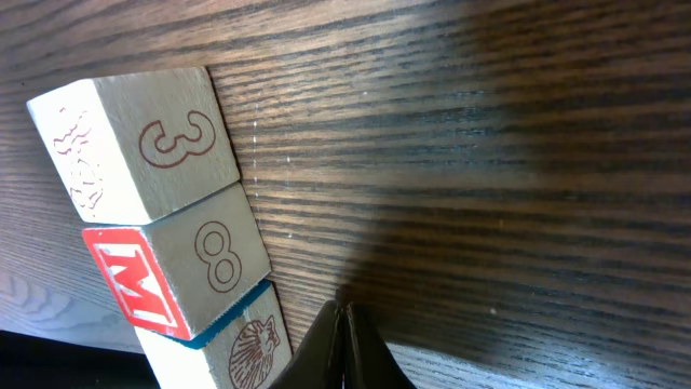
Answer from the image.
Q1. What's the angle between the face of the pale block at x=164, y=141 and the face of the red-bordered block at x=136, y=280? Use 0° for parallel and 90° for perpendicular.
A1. 89 degrees.

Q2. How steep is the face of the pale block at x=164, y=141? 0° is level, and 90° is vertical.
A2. 89 degrees.

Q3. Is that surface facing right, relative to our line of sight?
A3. Yes.

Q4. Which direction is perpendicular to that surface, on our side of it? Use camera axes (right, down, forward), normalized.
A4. [0.87, -0.03, -0.49]

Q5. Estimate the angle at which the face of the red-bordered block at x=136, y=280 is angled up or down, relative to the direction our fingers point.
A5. 1 degree down.

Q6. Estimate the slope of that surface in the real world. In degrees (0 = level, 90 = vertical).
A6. 1 degree.

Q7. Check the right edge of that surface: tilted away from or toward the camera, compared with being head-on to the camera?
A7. Toward.

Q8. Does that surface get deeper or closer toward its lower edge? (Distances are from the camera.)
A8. Deeper.

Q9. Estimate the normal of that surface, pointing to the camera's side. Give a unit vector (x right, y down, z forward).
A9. [-0.45, 0.38, -0.81]

